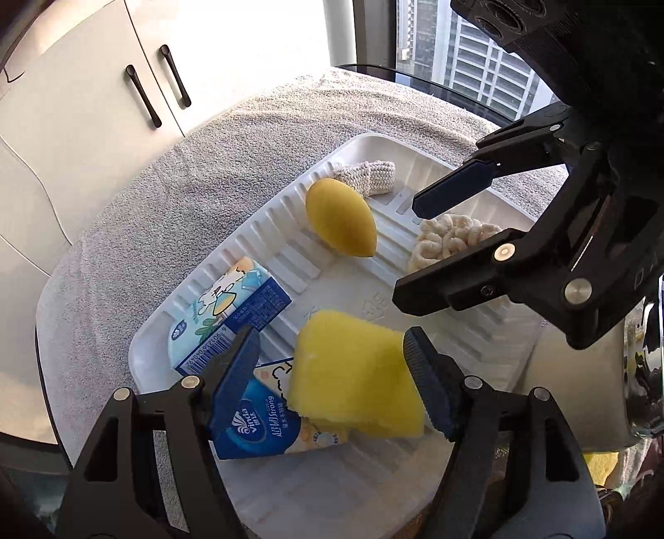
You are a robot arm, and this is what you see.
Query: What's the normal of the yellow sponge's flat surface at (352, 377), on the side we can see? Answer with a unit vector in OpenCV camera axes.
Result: [0.17, -0.49, -0.86]
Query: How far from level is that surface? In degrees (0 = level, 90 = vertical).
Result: 15°
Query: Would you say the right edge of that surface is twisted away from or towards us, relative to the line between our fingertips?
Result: away
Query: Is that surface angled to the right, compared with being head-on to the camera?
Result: yes
